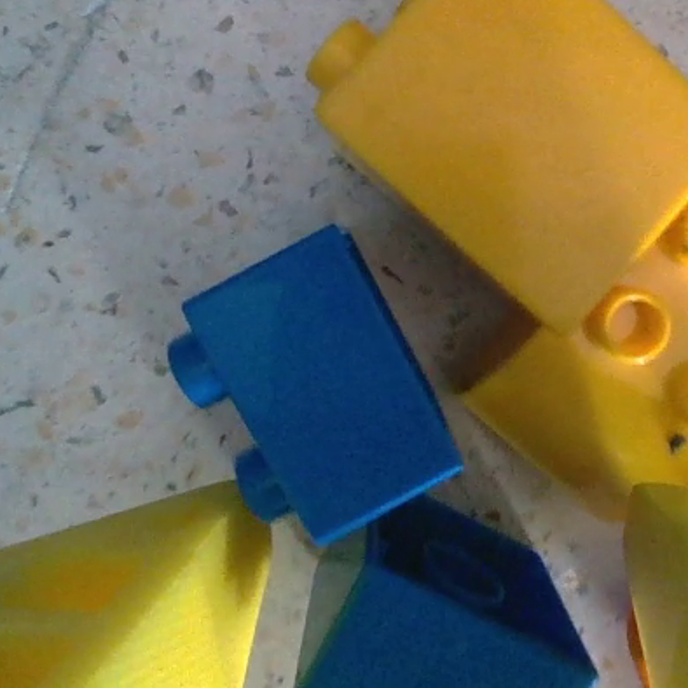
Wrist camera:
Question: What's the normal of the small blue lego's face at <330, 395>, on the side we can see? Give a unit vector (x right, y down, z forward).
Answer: [-0.04, 0.15, -0.99]

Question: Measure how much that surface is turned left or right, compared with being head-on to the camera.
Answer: Left by 4 degrees.

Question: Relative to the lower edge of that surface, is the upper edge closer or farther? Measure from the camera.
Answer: Closer.

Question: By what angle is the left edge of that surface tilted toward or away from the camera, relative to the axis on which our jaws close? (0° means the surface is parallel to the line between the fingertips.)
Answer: Toward the camera by 6 degrees.

